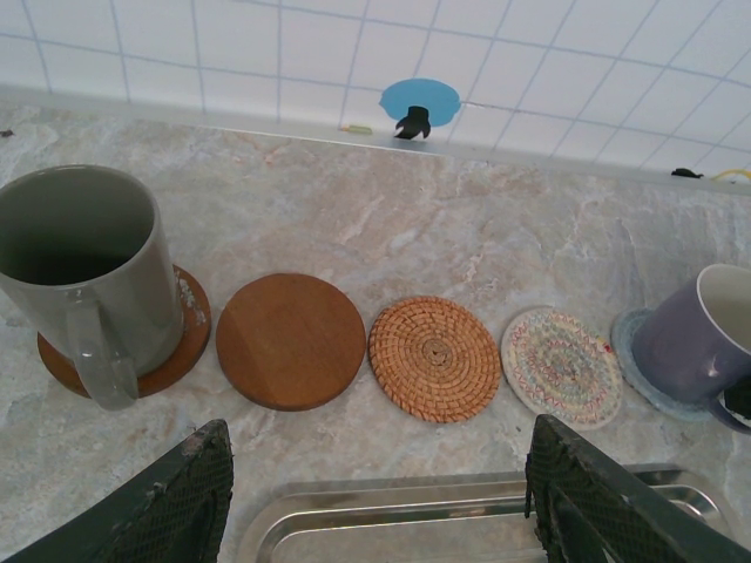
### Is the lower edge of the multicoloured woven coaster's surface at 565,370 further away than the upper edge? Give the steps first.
Normal (right, down, forward): x=0.19, y=-0.56, z=-0.81
Result: nope

